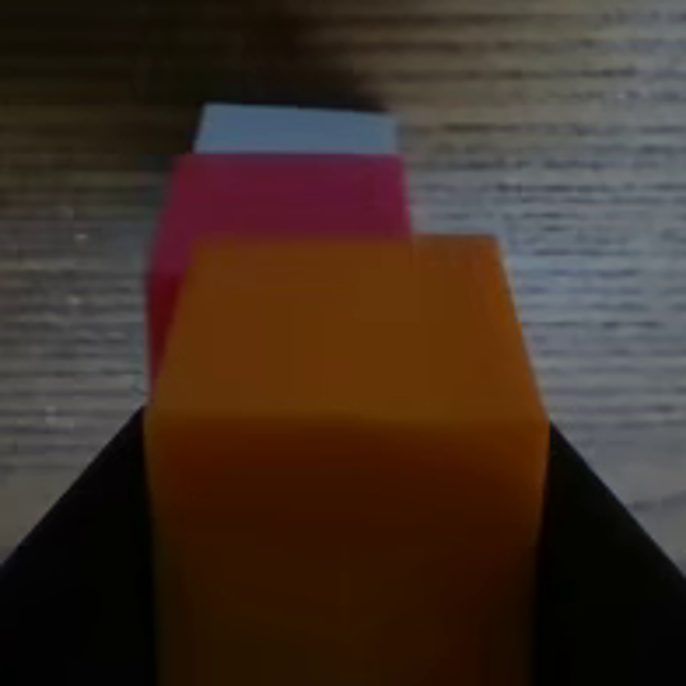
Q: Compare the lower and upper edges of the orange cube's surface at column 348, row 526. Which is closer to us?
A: Upper
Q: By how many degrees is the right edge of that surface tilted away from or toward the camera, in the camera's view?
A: 3° away
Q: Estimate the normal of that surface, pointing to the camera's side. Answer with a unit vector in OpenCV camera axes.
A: x=0.04, y=0.42, z=-0.91
